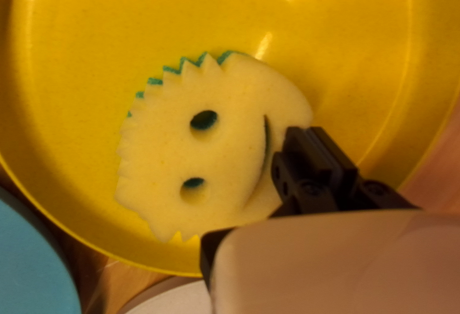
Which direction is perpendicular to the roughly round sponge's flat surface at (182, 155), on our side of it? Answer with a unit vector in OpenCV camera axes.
x=0.17, y=0.29, z=-0.94
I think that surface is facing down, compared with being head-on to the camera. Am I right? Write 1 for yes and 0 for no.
1
